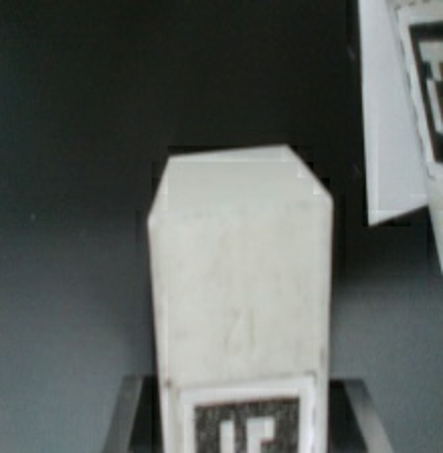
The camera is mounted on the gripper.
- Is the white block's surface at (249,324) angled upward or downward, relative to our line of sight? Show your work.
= Normal (right, down, forward): x=0.10, y=0.29, z=-0.95
Result: down
